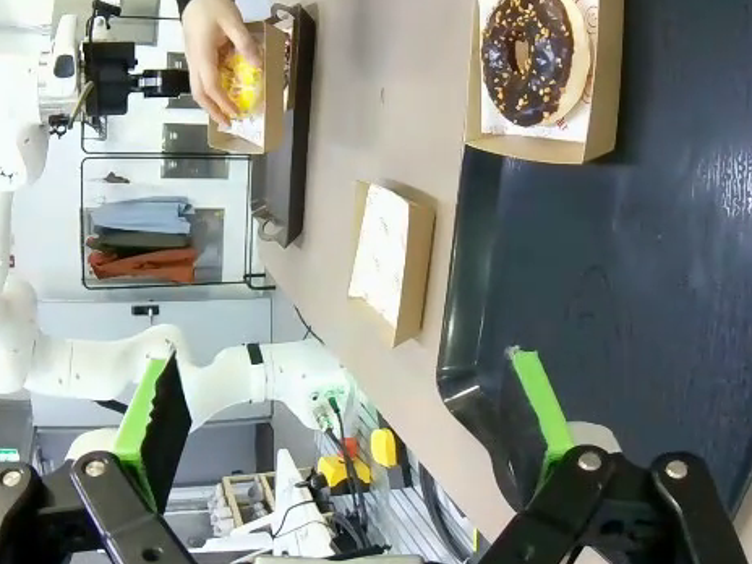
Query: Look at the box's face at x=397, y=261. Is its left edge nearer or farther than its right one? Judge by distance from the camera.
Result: farther
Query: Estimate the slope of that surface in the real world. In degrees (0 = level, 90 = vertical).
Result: 2°
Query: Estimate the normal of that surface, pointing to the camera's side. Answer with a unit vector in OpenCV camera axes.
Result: [-0.91, 0.07, -0.41]
